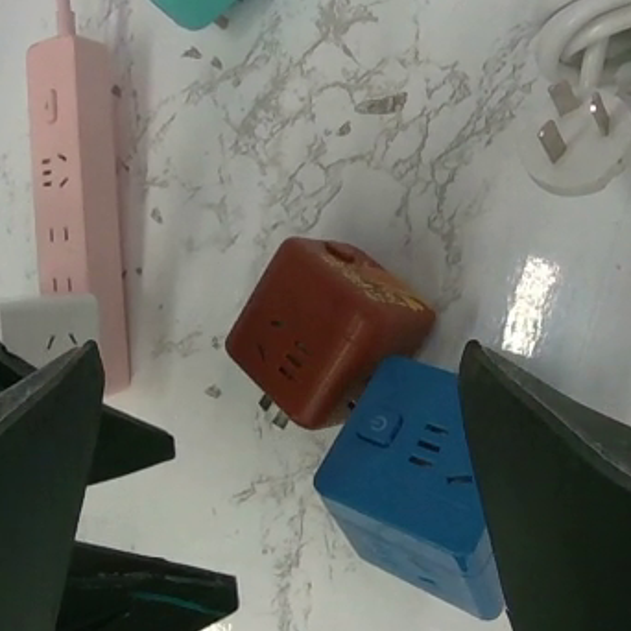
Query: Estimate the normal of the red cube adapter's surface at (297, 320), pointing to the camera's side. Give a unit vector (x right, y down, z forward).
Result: x=-0.57, y=-0.01, z=-0.82
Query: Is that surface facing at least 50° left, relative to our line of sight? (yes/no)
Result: no
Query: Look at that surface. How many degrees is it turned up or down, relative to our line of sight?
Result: 0°
